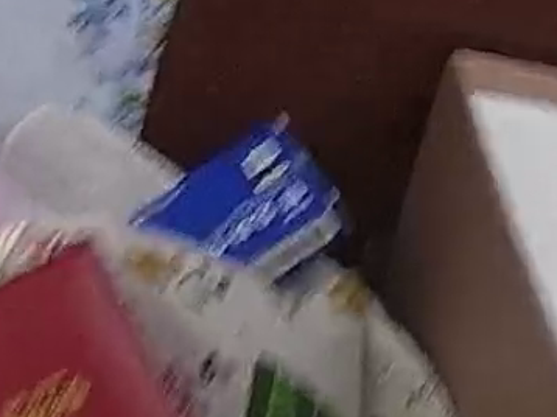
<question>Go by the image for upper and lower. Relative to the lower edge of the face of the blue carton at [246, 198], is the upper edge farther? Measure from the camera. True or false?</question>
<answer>True</answer>
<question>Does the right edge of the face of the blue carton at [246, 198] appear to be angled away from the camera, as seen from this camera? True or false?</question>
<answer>False</answer>
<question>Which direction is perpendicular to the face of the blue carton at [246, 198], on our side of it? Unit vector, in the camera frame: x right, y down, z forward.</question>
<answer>[-0.38, -0.61, -0.70]</answer>
